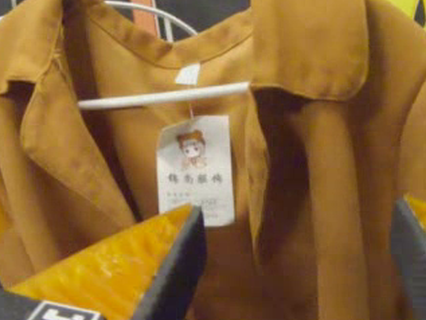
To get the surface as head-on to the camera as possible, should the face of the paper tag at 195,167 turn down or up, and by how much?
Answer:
turn it down by 2°
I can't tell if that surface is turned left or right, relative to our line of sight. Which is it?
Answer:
left
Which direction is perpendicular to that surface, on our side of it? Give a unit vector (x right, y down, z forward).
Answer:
x=-0.50, y=-0.05, z=-0.86
